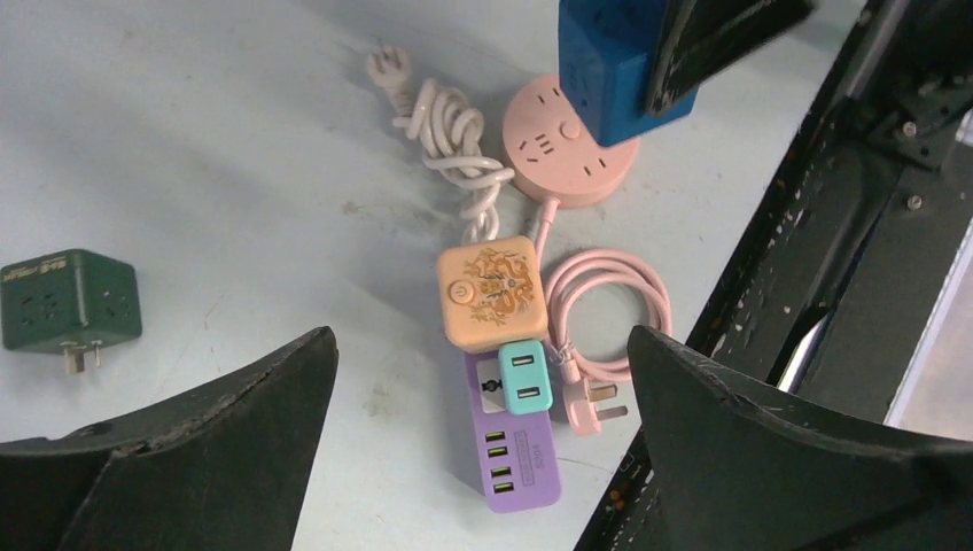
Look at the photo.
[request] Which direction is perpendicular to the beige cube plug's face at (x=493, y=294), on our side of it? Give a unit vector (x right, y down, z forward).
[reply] [-0.09, -0.24, -0.97]
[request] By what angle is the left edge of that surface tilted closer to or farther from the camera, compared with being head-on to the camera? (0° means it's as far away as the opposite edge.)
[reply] Farther from the camera by 4 degrees
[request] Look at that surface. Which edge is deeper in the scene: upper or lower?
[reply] The upper edge
